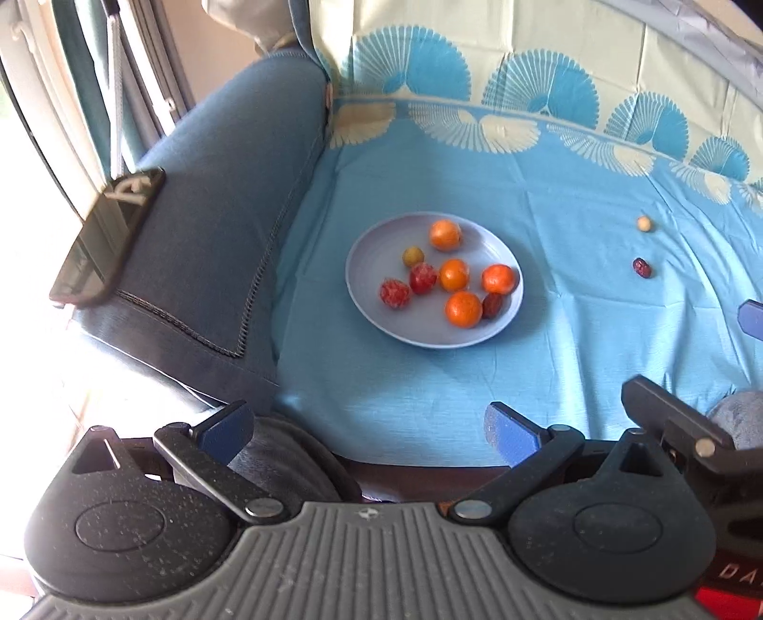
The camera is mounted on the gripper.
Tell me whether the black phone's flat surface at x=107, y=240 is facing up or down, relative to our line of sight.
Up
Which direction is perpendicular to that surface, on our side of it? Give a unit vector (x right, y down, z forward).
x=0.13, y=-0.56, z=-0.82
